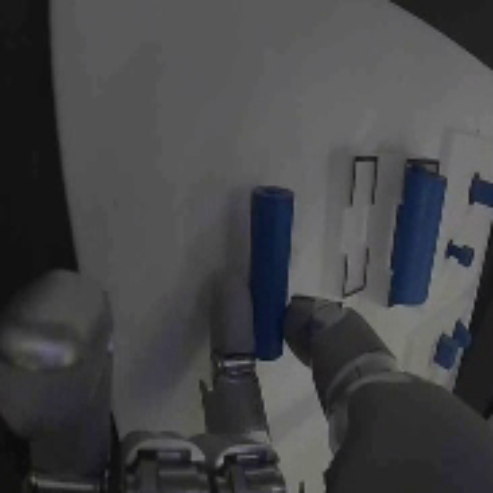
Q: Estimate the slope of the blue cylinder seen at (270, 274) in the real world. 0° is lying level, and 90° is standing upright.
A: 1 degree
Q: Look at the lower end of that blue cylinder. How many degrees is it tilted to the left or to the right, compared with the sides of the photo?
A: 1 degree to the left
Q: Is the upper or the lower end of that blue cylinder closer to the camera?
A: the upper end
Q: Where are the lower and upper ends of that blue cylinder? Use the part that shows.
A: (269, 359) and (271, 187)
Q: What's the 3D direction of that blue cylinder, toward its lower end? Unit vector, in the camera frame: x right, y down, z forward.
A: [0.01, 0.96, 0.27]
